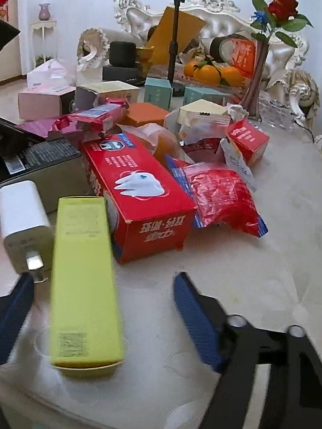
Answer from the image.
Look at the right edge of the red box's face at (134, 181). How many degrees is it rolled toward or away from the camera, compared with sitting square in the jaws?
1° away

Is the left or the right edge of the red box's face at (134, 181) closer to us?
left

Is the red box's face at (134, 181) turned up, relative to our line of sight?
yep

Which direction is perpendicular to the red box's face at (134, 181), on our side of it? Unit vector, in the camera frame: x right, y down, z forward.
x=0.19, y=-0.72, z=-0.67

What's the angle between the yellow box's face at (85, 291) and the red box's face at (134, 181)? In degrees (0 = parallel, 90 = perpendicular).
1°

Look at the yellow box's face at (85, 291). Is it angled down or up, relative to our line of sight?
up

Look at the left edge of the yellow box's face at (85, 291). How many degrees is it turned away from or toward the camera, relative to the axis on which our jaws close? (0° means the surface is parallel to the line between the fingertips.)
0°

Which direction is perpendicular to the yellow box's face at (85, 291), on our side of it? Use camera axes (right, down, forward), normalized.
x=0.18, y=-0.72, z=-0.67

